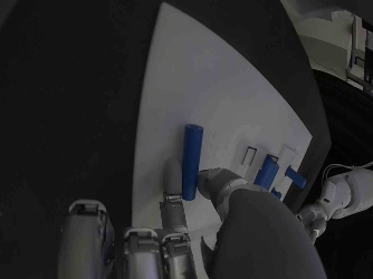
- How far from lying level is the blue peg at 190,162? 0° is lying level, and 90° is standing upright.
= 5 deg
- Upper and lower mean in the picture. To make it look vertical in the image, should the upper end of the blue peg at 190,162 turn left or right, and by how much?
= Turn it left by 4 deg
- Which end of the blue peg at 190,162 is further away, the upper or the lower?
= Lower
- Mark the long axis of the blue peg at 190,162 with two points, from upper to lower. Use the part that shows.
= 193,124 and 188,200
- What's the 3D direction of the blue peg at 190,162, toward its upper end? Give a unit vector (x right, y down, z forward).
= [0.06, -0.91, -0.41]
